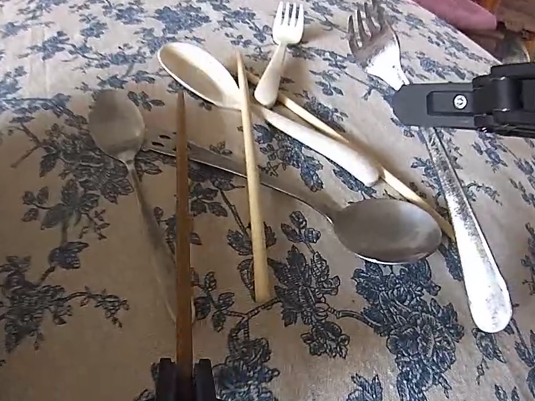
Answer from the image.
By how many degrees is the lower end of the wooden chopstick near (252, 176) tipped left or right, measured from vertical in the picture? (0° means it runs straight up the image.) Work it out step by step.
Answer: Ends: lower (261, 302); upper (239, 51)
Result: 5 degrees right
